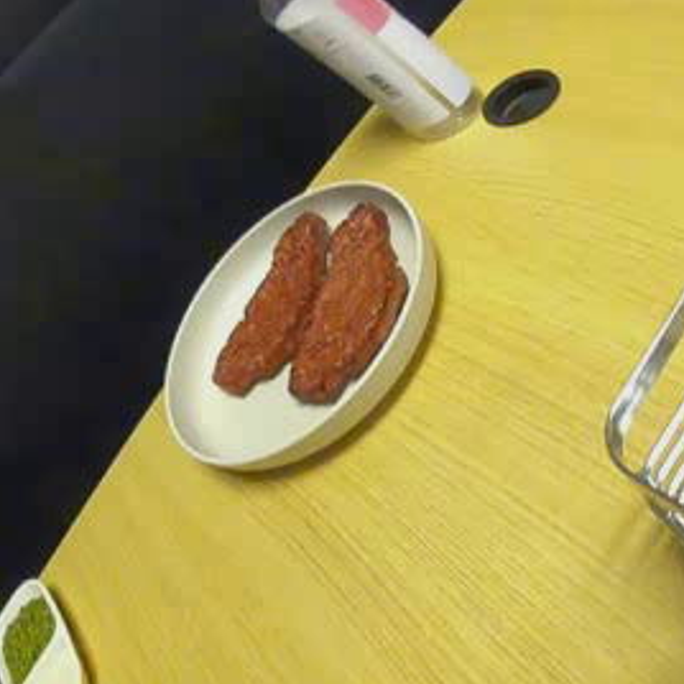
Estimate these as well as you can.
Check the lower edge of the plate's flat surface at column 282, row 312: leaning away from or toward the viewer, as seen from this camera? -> toward
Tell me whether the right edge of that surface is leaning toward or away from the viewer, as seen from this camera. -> toward
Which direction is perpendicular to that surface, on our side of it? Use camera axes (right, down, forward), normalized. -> (-0.65, -0.43, -0.63)
